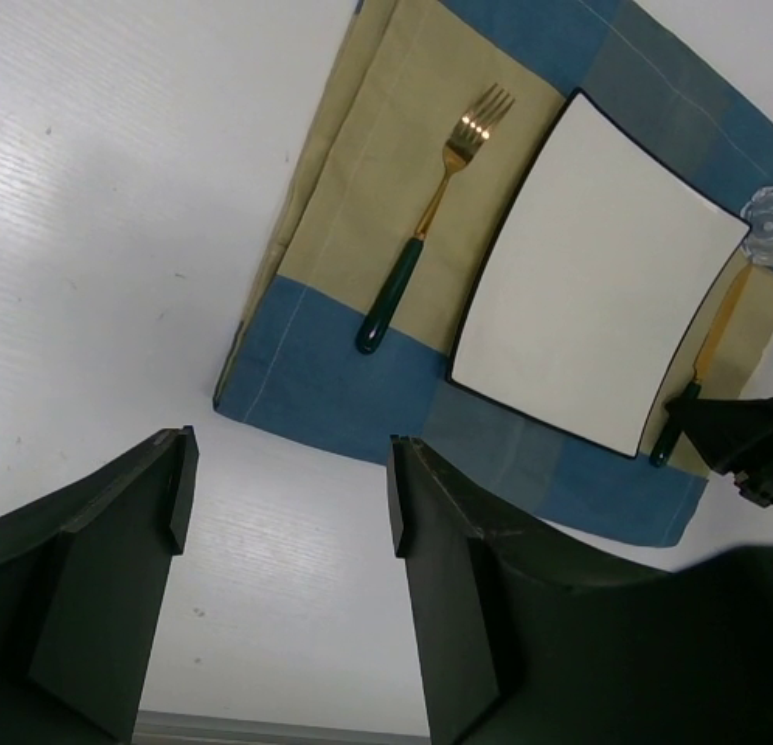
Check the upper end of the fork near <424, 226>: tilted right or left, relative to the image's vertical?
Right.
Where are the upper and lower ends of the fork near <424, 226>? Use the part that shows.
<494, 83> and <361, 352>
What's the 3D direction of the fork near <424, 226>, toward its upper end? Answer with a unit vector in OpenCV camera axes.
x=0.44, y=-0.90, z=0.01
